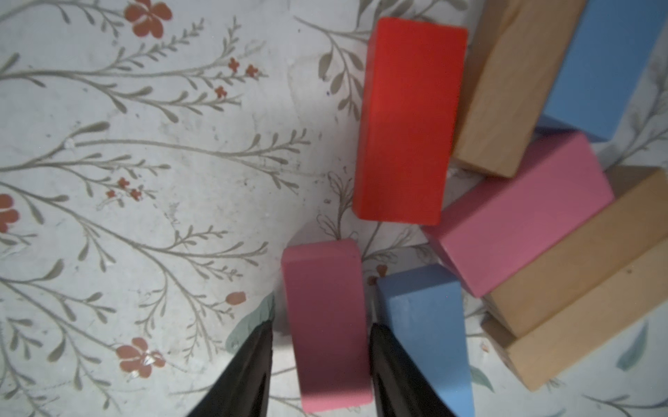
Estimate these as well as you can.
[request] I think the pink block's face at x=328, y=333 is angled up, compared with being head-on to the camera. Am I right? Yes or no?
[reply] no
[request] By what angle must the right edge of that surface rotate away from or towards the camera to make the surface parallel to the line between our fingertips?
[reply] turn it 2° towards the camera
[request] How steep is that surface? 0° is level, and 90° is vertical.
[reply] 2°
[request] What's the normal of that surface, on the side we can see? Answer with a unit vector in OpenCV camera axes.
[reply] x=0.07, y=0.17, z=-0.98
